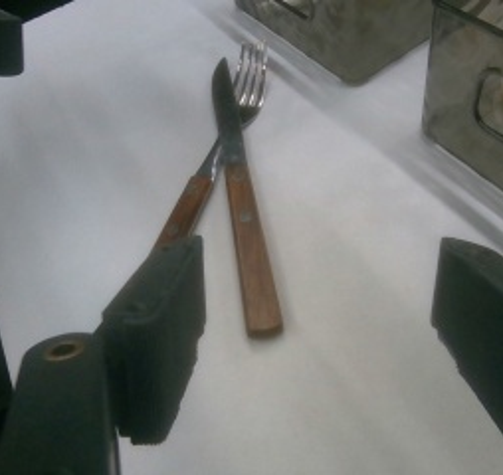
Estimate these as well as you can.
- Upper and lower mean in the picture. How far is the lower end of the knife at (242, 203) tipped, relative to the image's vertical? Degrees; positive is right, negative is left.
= 10
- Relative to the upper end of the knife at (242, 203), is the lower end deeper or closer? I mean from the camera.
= closer
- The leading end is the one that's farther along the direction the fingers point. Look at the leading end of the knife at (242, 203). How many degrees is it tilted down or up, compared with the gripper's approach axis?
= 38° up
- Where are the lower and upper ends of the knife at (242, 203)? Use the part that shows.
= (267, 336) and (216, 61)
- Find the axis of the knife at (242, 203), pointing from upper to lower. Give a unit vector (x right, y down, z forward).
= (0.15, 0.80, -0.58)
